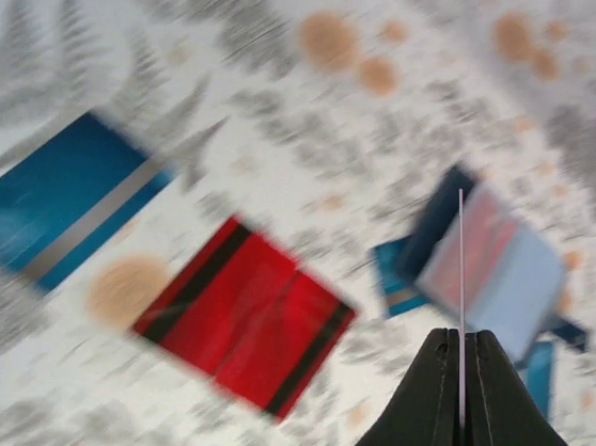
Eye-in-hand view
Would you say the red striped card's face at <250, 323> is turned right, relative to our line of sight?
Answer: yes
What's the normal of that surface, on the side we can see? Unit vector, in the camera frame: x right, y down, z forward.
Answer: (0.25, 0.01, -0.97)
